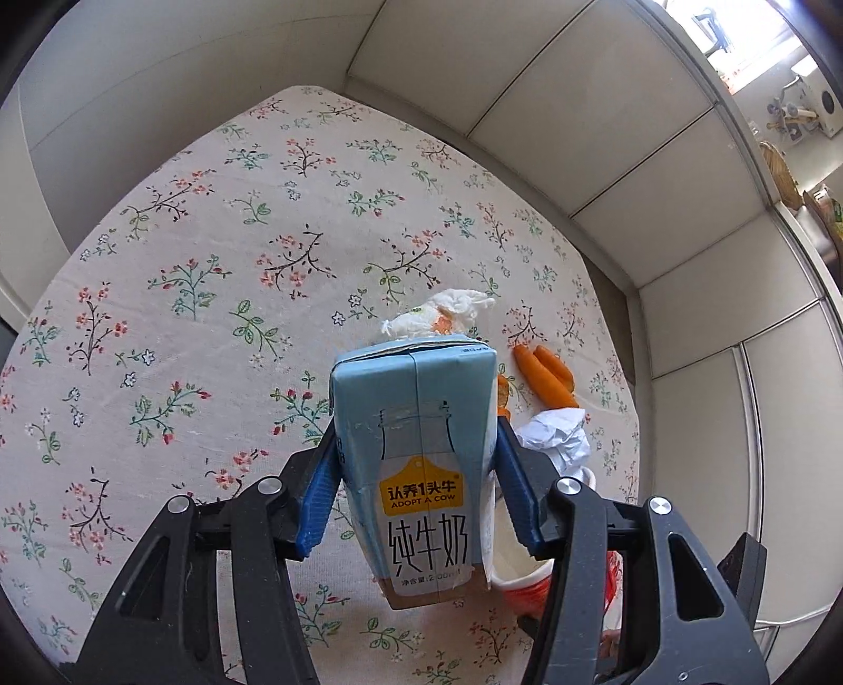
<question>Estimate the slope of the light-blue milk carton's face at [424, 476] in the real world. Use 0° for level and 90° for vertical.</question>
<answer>37 degrees</answer>
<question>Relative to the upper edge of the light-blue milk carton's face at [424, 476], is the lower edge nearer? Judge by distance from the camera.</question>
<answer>no</answer>
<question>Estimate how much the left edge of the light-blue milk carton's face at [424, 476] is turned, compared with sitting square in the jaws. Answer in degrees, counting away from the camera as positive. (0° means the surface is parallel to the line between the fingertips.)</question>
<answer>-7</answer>
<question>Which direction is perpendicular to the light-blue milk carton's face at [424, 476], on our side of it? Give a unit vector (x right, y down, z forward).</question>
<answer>x=0.13, y=0.17, z=-0.98</answer>
